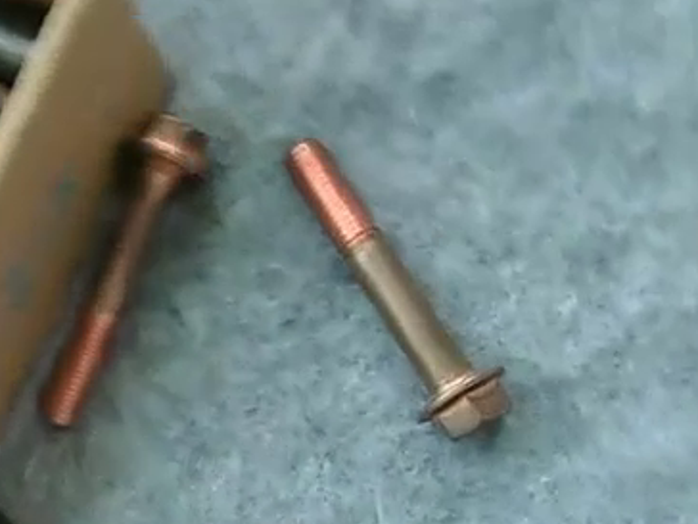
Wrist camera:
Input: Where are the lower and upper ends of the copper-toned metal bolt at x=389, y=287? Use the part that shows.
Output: x=479, y=429 and x=299, y=142
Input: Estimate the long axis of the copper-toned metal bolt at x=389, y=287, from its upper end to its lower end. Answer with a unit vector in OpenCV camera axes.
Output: x=0.51, y=0.79, z=-0.34
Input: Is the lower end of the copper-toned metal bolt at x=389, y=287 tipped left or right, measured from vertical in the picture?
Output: right
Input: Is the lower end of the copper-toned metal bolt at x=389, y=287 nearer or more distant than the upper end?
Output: nearer
